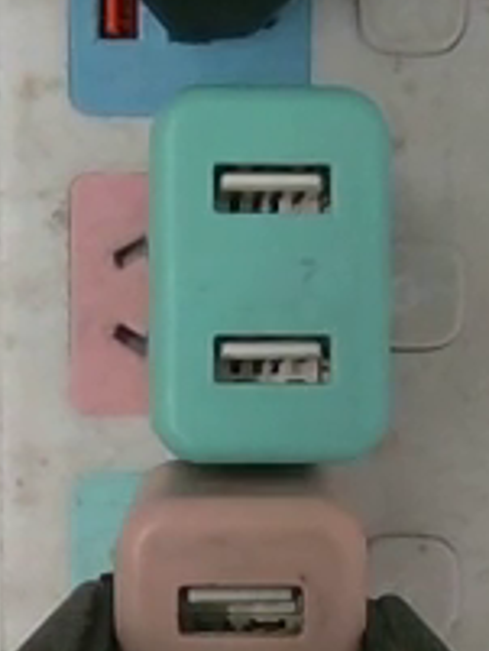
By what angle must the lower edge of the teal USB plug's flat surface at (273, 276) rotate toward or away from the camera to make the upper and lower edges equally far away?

turn it 7° away from the camera

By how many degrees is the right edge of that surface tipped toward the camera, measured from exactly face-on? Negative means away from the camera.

-5

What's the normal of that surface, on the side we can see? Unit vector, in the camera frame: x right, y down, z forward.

[0.06, -0.08, -1.00]

